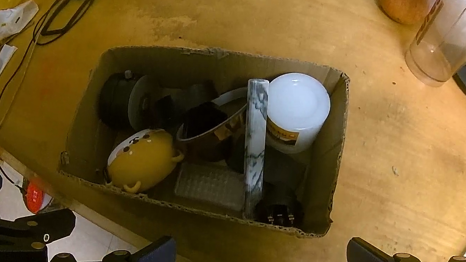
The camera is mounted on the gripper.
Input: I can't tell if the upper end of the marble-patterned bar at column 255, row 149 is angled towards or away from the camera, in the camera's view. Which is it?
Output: Towards
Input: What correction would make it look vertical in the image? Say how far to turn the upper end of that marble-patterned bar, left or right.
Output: Turn it 3 degrees left
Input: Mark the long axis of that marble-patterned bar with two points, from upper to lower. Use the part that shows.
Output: column 258, row 78 and column 251, row 219
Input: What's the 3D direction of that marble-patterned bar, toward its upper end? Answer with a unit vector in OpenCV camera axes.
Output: [0.02, -0.97, -0.22]
